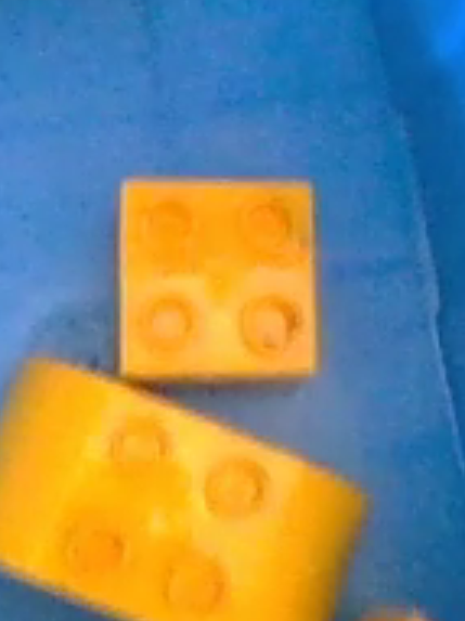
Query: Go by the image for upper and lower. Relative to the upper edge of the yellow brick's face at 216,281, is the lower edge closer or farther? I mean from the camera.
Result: Closer.
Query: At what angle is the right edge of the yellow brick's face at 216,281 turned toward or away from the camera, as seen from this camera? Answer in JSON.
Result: {"direction": "away", "degrees": 6}
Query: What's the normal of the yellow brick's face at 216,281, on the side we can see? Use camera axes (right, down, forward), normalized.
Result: [0.11, -0.14, -0.98]
